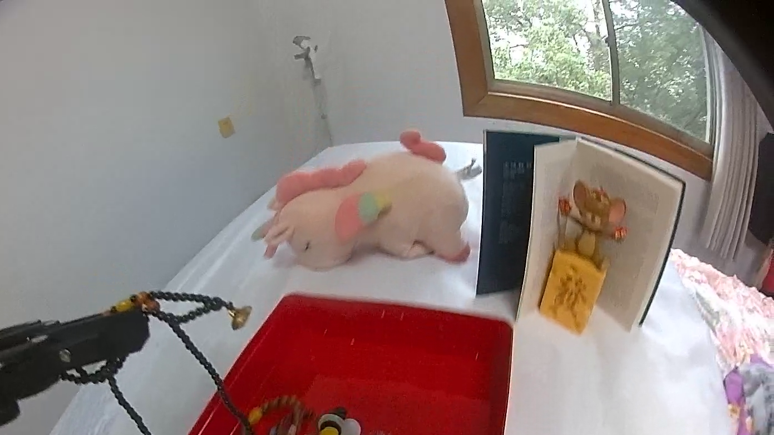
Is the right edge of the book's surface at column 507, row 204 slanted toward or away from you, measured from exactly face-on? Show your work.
Normal (right, down, forward): x=0.15, y=0.39, z=-0.91
Result: away
